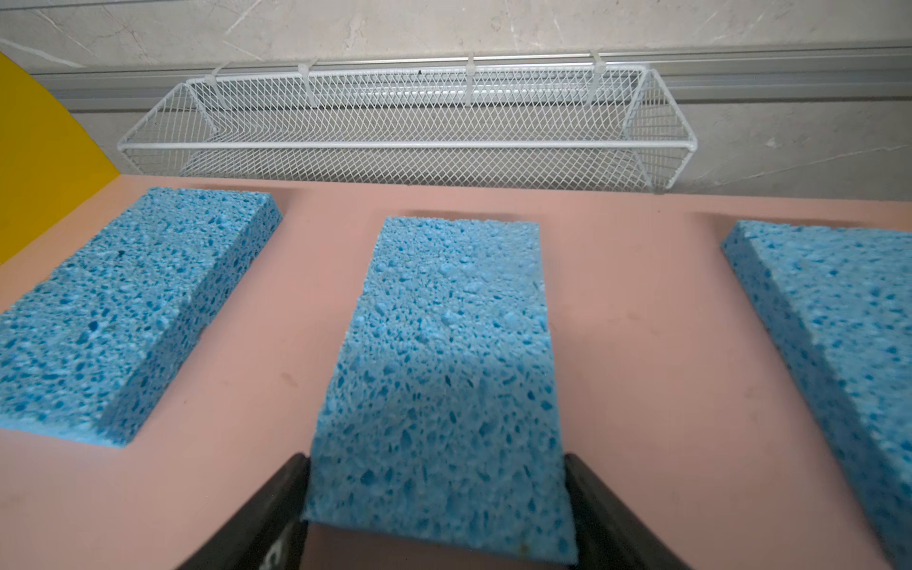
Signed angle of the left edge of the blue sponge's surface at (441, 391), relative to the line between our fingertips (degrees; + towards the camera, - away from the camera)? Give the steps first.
Normal (right, down, forward): (0.01, -0.66, -0.75)
Line between the fingertips: (1.00, 0.00, 0.07)
Result: -2
